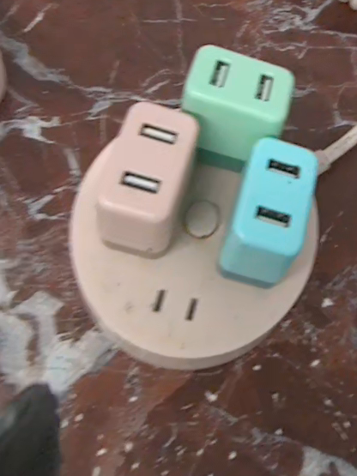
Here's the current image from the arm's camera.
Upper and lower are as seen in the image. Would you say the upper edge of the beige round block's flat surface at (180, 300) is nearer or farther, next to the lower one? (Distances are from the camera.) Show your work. Normal (right, down, forward): (0.02, -0.27, -0.96)
Result: Farther.
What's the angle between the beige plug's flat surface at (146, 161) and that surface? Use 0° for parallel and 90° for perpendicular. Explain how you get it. Normal (right, down, forward): (0.00, -0.29, -0.96)
Other normal: (0.02, -0.27, -0.96)
Result: 2 degrees.
